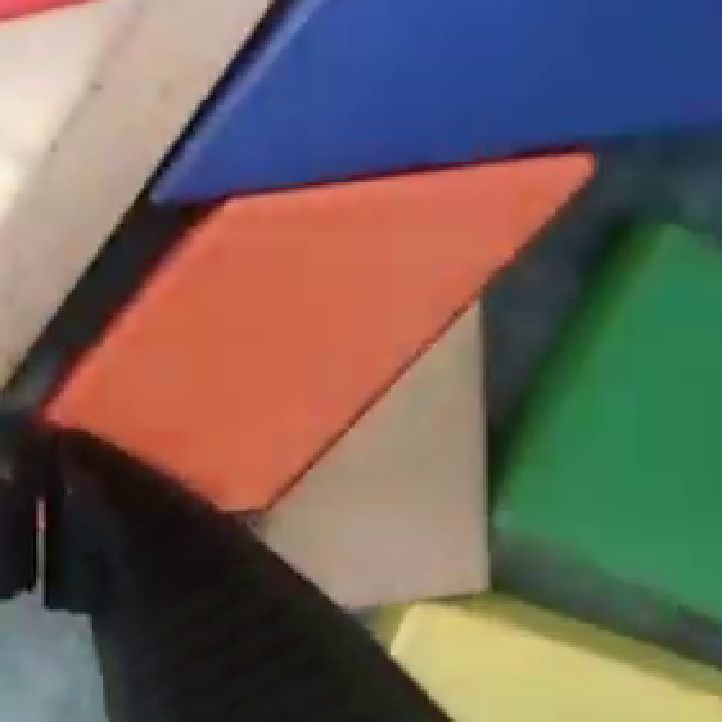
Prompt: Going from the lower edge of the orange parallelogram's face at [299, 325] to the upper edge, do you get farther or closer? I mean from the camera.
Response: closer

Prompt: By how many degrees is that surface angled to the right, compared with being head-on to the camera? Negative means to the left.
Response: 7

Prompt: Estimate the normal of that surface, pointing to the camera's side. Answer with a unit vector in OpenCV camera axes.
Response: x=0.16, y=0.46, z=-0.88

